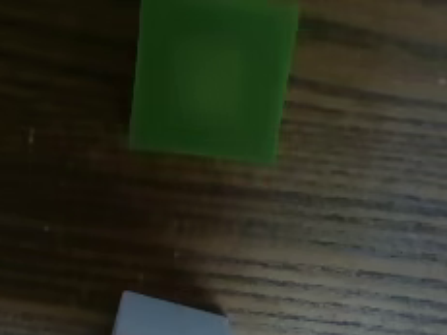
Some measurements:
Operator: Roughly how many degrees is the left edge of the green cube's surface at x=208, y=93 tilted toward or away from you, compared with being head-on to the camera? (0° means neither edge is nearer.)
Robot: Toward by 1°.
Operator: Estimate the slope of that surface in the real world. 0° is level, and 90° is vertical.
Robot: 4°.
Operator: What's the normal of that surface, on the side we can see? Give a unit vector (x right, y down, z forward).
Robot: (0.04, 0.06, -1.00)
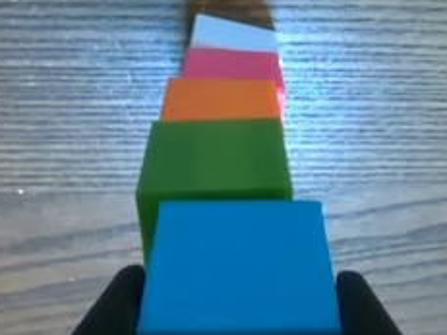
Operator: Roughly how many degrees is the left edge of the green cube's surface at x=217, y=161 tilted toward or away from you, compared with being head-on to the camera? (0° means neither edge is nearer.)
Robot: Away by 1°.
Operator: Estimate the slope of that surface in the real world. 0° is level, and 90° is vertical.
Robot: 81°.
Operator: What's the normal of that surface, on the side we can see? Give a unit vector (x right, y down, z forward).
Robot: (-0.01, -0.78, -0.62)
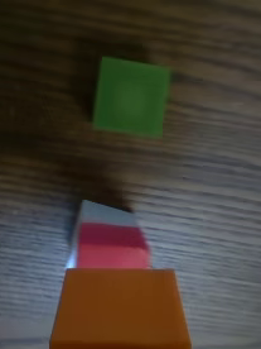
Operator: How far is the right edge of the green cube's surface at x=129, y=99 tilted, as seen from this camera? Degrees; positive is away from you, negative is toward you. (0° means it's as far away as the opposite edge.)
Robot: 5
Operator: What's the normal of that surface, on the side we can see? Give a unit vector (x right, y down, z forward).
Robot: (0.09, 0.11, -0.99)
